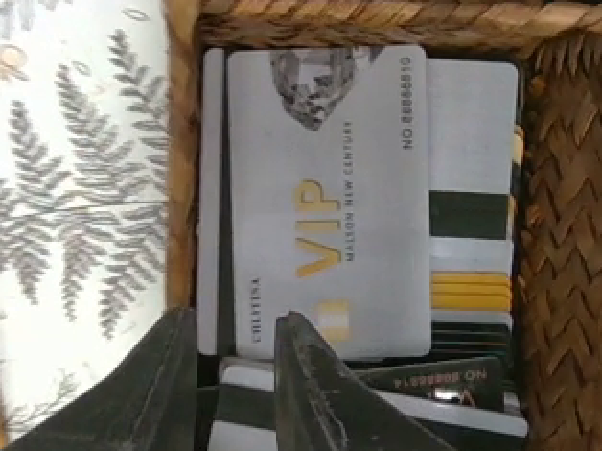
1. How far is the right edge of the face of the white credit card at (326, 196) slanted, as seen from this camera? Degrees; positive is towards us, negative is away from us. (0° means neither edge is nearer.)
-3
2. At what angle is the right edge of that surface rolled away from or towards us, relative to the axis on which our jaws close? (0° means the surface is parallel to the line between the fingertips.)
Towards by 2 degrees
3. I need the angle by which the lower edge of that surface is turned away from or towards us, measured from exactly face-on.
Away by 3 degrees
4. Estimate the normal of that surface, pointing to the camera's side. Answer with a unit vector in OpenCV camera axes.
x=0.03, y=0.08, z=-1.00
